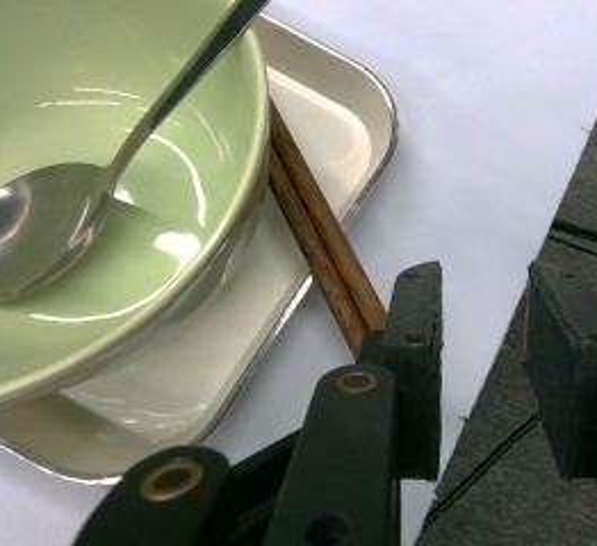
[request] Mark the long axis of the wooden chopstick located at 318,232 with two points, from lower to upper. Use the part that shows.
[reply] 374,344 and 257,109
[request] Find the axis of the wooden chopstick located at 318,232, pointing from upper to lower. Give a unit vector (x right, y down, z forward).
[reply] x=0.39, y=0.85, z=-0.35
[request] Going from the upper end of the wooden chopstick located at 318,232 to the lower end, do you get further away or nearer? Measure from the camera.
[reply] nearer
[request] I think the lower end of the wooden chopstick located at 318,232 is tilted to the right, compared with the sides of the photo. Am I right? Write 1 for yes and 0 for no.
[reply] 1
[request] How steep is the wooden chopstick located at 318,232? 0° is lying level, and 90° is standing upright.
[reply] 3 deg
